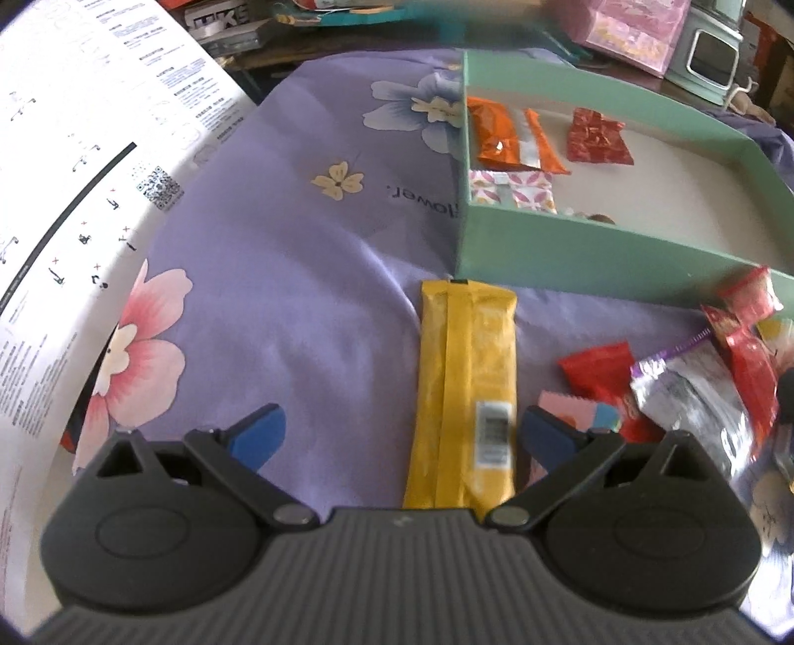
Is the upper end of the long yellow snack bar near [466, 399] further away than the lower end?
Yep

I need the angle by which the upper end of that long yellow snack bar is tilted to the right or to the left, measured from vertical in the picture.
Right by 2°

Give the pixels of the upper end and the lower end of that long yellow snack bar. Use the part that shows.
[468, 281] and [460, 517]

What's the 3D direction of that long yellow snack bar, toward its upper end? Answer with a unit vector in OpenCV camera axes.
[0.10, -0.86, 0.50]

